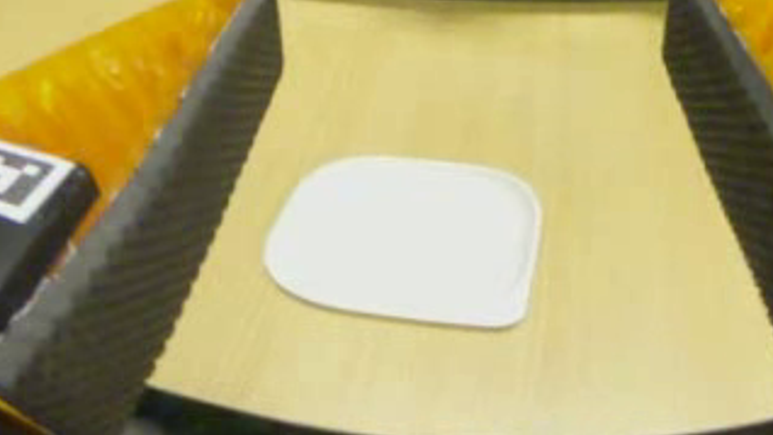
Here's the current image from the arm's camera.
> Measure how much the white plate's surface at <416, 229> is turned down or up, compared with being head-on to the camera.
40 degrees up
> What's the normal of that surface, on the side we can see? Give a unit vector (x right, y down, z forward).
[-0.09, -0.65, -0.75]
